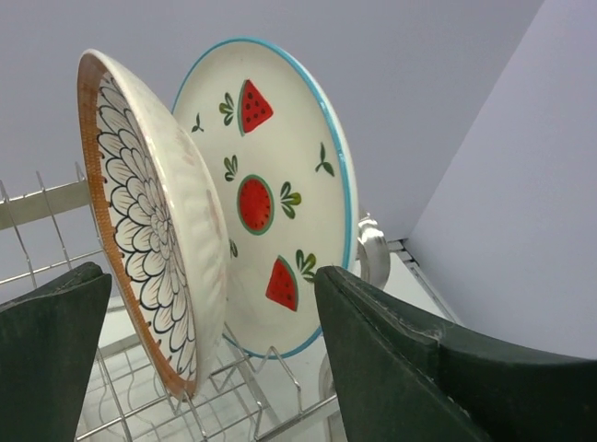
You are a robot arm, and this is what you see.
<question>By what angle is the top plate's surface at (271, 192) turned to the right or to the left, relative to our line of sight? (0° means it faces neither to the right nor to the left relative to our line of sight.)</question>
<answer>51 degrees to the left.</answer>
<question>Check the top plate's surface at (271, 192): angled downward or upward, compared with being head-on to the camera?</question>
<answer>Downward.</answer>
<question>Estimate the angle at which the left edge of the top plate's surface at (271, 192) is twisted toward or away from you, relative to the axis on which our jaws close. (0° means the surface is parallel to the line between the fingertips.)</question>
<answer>59 degrees away from me.</answer>
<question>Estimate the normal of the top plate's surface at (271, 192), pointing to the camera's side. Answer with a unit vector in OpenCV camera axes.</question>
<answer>x=-0.74, y=0.14, z=-0.66</answer>
